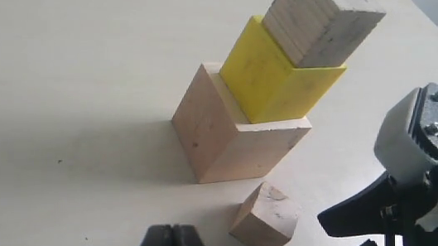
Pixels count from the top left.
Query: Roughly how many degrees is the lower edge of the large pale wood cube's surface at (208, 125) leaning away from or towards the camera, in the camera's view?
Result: 4° away
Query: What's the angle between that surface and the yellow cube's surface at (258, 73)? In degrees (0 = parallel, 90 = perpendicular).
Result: 4°
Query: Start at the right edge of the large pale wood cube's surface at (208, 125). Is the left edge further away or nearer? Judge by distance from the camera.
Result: Further away
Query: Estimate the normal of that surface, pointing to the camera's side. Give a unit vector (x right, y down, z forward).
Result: [-0.82, 0.04, -0.58]
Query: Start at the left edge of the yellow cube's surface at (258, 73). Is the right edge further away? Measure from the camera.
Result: No
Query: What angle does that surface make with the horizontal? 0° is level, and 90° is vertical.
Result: 90°
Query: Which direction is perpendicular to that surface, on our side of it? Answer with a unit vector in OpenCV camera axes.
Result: [-0.79, 0.09, -0.61]
